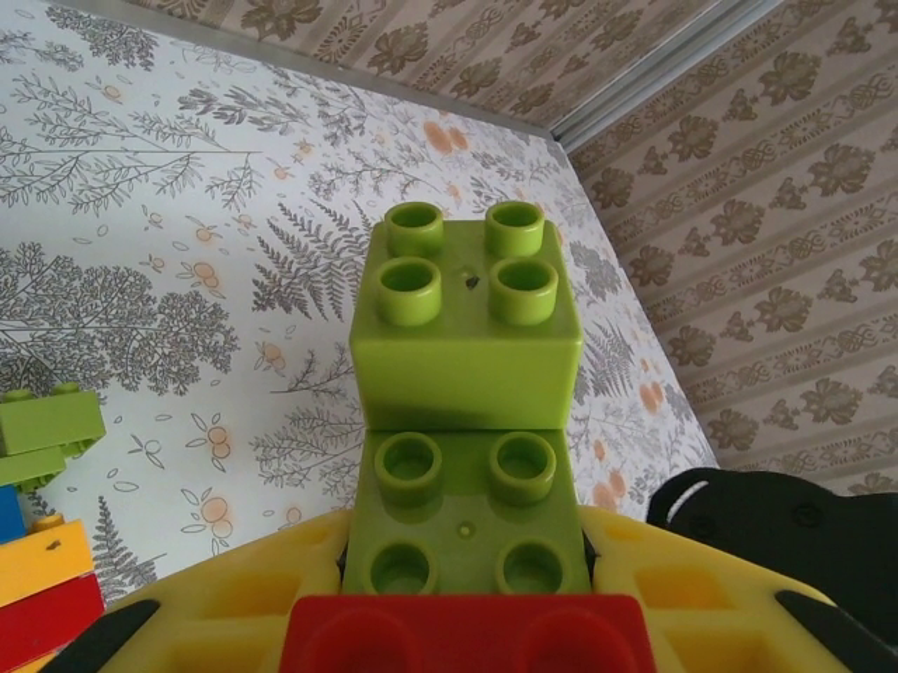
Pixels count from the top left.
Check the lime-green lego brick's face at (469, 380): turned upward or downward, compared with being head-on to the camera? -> down
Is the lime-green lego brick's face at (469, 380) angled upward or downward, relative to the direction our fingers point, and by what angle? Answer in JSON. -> {"direction": "down", "degrees": 17}
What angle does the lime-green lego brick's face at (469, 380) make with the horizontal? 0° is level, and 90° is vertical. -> 80°
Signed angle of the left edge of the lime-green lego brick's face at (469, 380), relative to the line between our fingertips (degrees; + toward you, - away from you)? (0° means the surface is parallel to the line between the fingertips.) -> -1
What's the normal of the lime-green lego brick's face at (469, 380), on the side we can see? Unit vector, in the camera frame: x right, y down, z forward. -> [-0.01, 0.68, -0.74]
